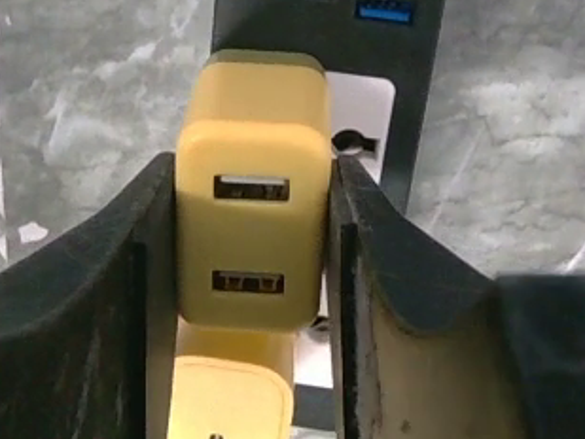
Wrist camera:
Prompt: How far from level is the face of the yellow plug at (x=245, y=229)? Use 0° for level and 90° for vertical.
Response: 4 degrees

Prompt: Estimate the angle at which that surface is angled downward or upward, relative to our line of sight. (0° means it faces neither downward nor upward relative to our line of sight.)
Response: 27 degrees down

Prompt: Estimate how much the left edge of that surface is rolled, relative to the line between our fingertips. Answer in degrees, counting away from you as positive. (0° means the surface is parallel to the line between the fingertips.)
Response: 1

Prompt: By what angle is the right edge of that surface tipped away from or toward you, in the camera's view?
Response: 5 degrees toward

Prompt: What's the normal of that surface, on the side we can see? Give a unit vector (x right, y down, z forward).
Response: (-0.01, 0.44, -0.90)

